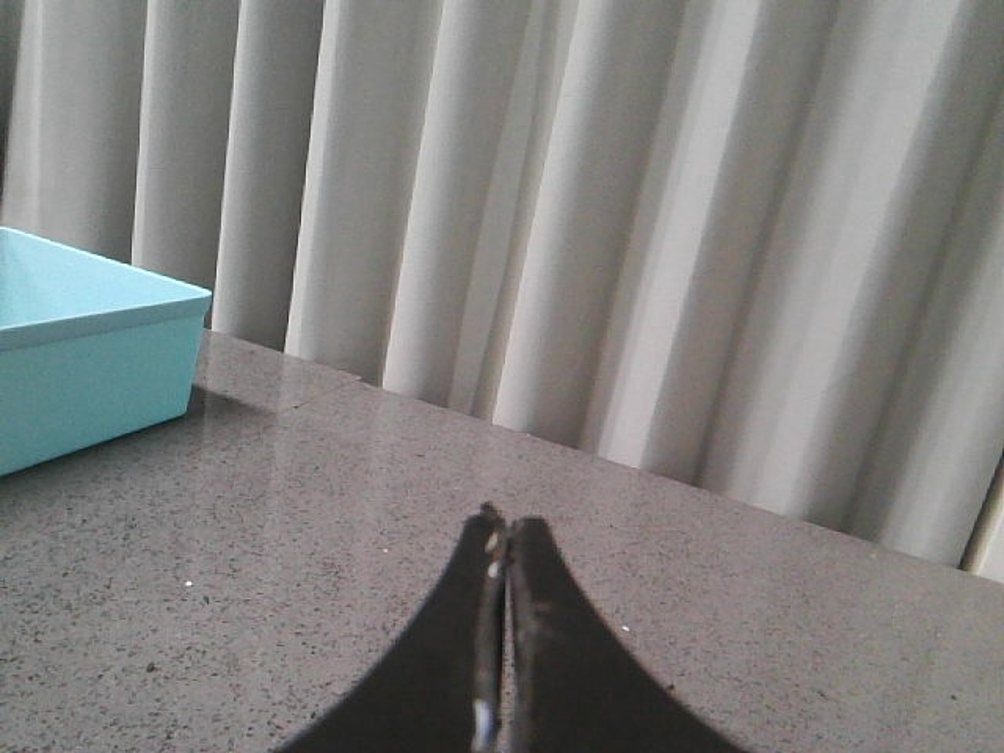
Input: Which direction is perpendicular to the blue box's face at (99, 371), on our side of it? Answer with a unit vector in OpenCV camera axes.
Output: (0.89, 0.35, -0.29)
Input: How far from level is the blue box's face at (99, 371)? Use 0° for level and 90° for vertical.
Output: 86 degrees.
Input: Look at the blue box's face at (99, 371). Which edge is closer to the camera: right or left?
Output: The left edge.
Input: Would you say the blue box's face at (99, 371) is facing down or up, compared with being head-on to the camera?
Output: Down.
